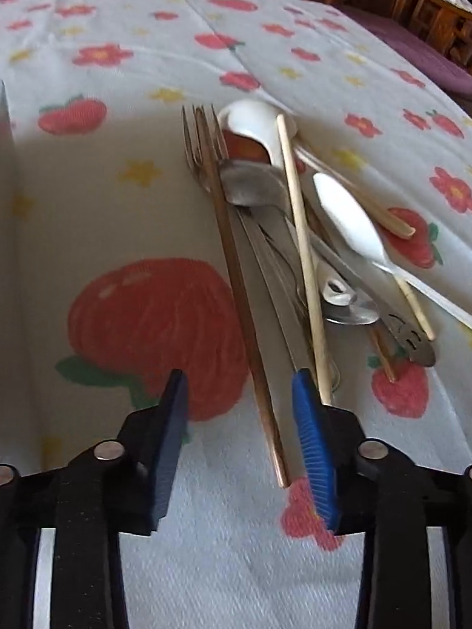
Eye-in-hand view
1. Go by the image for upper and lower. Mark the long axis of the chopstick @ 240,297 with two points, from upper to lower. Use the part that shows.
197,107 and 284,488
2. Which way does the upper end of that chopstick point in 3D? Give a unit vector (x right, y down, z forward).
(-0.19, -0.90, 0.39)
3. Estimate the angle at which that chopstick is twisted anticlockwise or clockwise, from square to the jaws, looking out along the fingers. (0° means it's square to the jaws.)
Anticlockwise by 16°
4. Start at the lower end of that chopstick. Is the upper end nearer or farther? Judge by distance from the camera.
Farther
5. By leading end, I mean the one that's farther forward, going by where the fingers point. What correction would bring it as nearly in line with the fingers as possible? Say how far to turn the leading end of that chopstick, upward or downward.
Turn it downward by 47°
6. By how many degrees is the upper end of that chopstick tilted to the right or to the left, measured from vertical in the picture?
To the left by 13°
